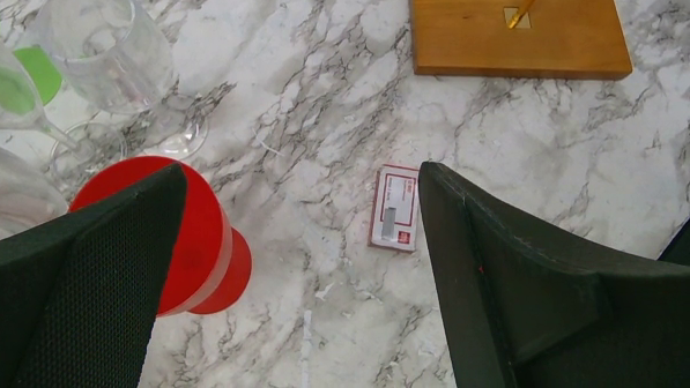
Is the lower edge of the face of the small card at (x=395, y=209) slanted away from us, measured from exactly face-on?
No
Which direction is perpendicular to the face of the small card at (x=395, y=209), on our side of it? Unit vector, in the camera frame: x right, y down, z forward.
x=0.04, y=-0.23, z=-0.97
